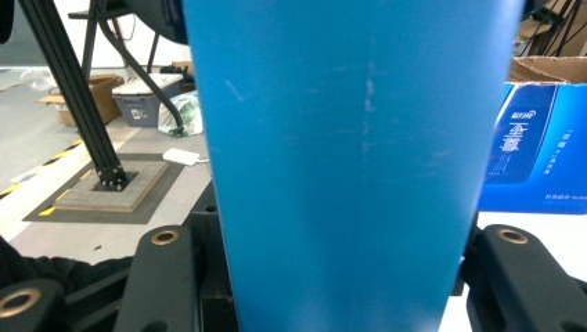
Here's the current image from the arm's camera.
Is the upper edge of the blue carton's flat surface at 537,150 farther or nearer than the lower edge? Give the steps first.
Normal (right, down, forward): [-0.09, 0.55, -0.83]
Result: Nearer.
